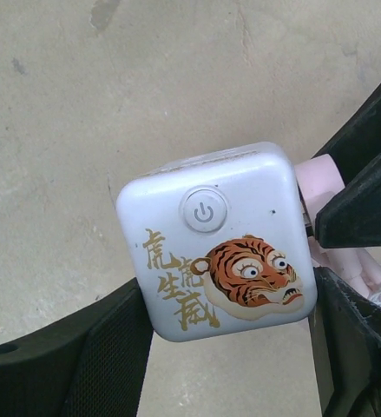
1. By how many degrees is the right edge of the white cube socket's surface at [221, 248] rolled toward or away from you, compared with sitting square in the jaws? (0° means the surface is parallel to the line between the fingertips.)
0 degrees
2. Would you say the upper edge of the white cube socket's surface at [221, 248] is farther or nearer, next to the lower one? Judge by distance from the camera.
nearer
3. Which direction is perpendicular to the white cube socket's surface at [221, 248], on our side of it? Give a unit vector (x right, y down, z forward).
x=-0.16, y=0.24, z=-0.96
